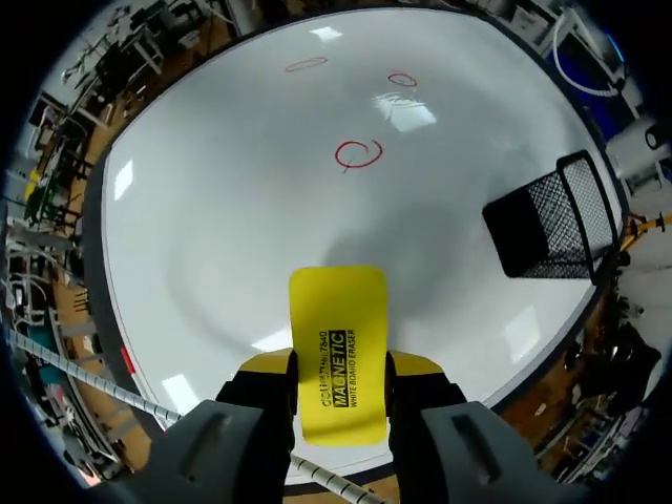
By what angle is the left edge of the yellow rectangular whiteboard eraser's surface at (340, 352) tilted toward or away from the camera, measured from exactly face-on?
2 deg away
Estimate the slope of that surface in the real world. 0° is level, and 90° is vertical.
7 deg
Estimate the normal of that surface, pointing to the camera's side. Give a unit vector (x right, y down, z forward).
x=-0.05, y=-0.23, z=-0.97
